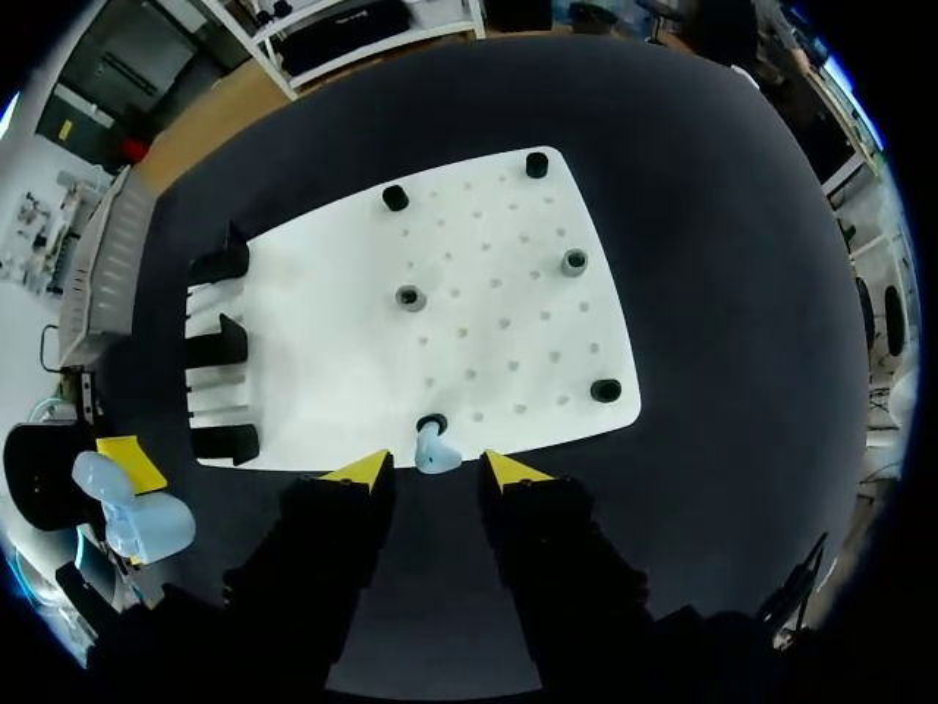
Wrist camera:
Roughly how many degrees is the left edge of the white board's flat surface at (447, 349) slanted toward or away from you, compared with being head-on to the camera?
away by 10°
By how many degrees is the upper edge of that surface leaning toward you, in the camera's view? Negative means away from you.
-6
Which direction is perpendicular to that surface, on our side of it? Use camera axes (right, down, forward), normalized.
(-0.11, -0.10, -0.99)
